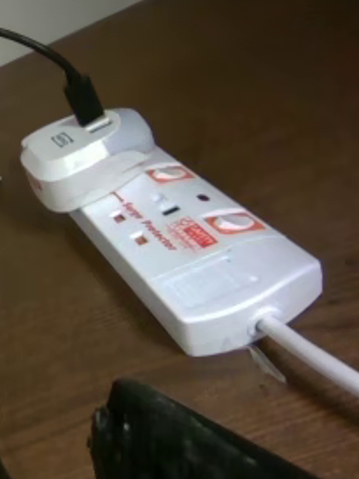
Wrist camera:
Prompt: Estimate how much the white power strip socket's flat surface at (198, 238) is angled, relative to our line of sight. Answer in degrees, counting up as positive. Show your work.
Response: Normal (right, down, forward): (-0.12, -0.72, -0.68)
Result: 46

